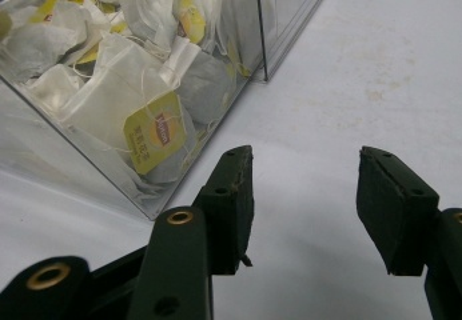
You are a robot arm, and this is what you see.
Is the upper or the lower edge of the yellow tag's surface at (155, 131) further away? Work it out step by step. Normal (right, down, forward): x=0.81, y=0.26, z=-0.52
Result: Lower
